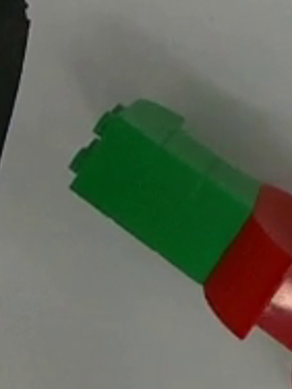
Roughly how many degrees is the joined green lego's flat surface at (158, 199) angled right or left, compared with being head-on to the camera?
14° left

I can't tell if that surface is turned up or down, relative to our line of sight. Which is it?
down

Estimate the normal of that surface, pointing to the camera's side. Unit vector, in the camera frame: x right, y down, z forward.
x=-0.25, y=0.17, z=-0.95

